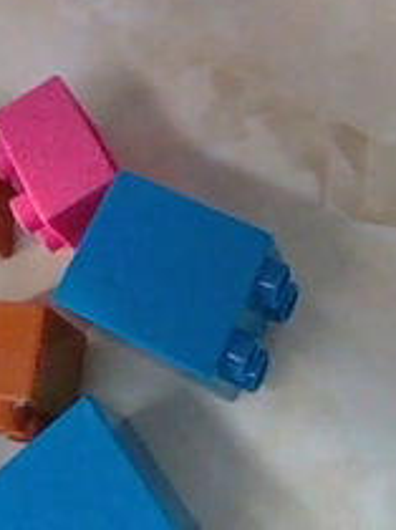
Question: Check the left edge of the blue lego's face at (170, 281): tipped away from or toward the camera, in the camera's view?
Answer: away

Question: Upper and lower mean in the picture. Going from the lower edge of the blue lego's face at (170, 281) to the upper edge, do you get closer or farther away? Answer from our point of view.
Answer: farther away

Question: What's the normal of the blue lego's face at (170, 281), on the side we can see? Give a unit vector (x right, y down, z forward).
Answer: x=-0.19, y=-0.27, z=-0.94

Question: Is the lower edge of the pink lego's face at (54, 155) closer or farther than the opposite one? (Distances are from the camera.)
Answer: closer

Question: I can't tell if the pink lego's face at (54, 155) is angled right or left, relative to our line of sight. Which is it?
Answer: left

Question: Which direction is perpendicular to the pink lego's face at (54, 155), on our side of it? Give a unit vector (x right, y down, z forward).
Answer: x=-0.18, y=-0.27, z=-0.95

